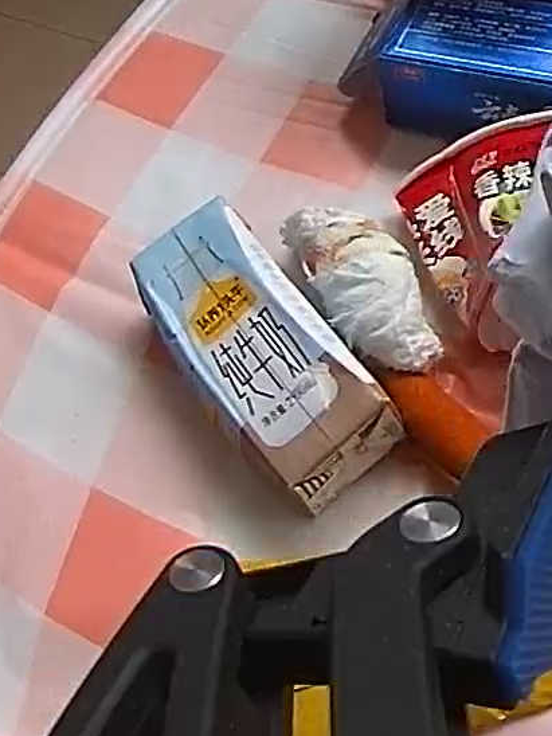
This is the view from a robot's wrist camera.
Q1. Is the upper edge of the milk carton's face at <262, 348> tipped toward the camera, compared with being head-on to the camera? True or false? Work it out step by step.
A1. Normal (right, down, forward): x=-0.33, y=-0.43, z=-0.84
Result: false

